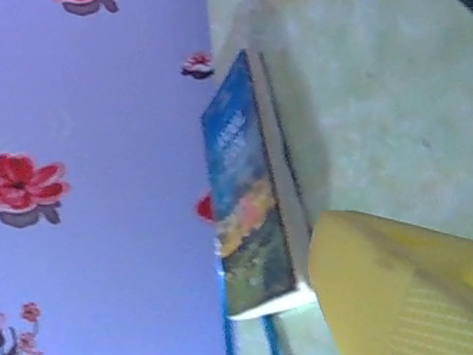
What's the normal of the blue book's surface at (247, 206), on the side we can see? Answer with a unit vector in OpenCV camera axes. x=-0.93, y=0.02, z=-0.38
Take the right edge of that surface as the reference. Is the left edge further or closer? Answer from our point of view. Further.
